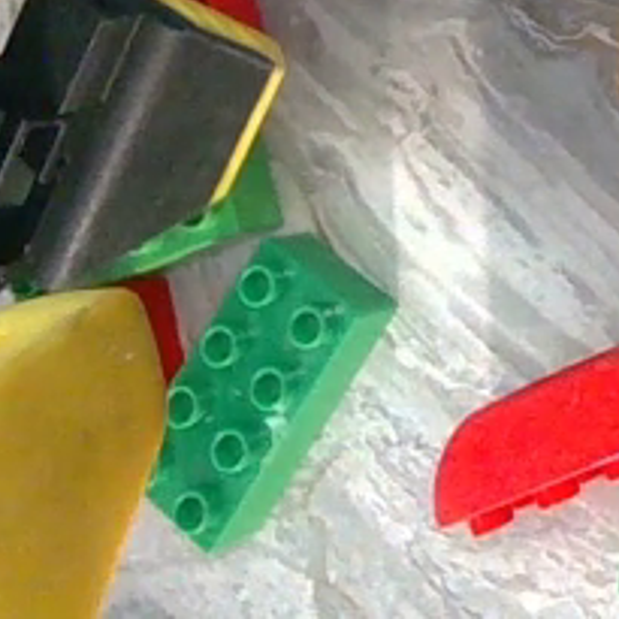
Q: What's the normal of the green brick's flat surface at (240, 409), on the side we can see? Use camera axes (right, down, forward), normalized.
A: [-0.47, 0.08, -0.88]
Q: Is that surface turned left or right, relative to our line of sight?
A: left
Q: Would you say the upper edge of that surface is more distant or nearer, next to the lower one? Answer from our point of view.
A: nearer
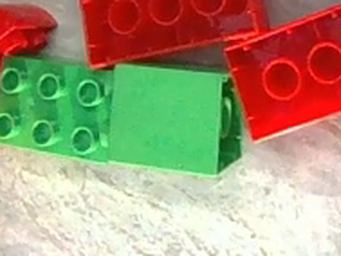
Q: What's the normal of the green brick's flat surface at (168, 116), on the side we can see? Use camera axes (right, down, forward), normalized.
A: [-0.33, 0.14, -0.93]
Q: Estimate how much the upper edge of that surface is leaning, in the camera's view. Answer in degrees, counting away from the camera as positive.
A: -7
